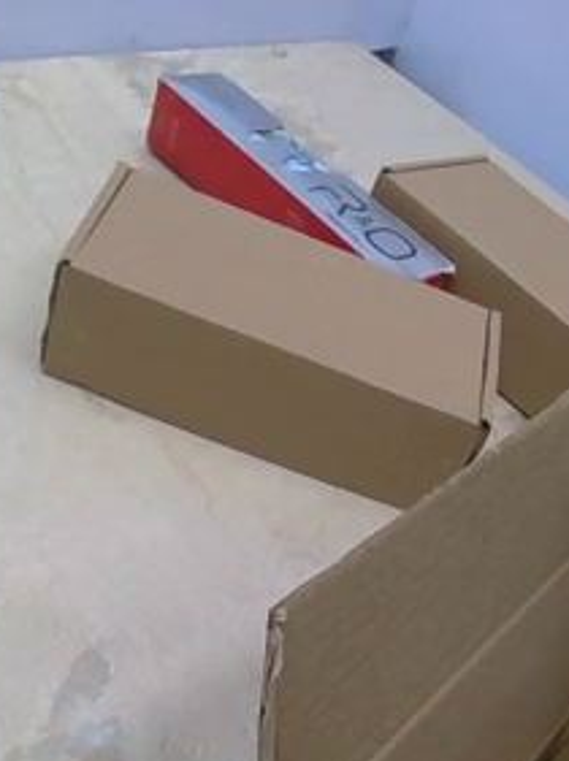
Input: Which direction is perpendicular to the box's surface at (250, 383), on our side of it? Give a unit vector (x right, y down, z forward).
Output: [-0.15, 0.46, -0.87]
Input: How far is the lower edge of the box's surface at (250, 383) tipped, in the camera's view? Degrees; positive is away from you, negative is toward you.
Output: 28
